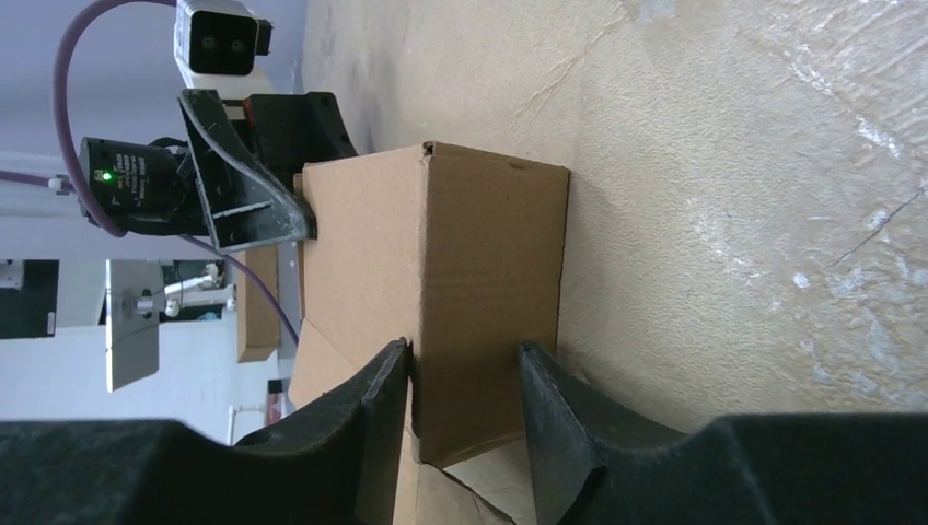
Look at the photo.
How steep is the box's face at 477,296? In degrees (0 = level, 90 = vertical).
86°

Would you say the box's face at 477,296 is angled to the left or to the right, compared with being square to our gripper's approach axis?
right

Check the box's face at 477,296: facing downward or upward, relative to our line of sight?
down

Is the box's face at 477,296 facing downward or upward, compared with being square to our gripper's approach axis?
up

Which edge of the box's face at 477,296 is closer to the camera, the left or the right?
left

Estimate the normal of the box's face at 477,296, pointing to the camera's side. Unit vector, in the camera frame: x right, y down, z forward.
x=0.49, y=0.16, z=-0.86

